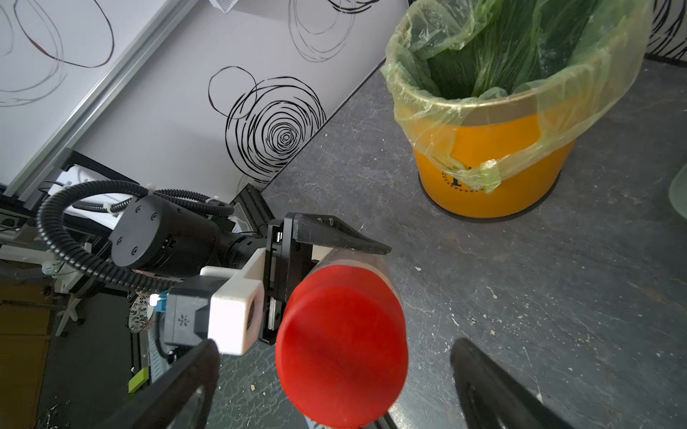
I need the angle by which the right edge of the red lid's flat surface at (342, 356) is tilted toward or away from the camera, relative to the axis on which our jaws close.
0°
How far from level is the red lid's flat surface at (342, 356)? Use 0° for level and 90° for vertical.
36°
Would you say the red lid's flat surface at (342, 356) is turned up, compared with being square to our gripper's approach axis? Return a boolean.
true
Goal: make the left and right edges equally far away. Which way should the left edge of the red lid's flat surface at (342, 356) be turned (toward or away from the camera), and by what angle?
turn it away from the camera by 1°
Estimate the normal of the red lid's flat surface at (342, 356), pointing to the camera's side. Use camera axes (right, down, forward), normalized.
(0.02, 0.00, -1.00)
